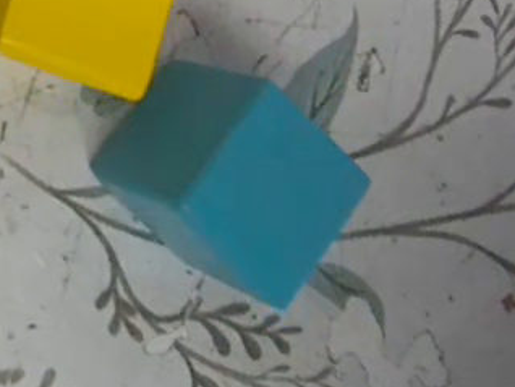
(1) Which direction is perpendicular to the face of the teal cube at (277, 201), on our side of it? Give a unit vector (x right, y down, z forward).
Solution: (0.58, 0.21, -0.79)
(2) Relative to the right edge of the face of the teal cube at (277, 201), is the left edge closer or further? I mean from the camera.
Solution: closer
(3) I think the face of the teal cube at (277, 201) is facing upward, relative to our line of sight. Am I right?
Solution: no
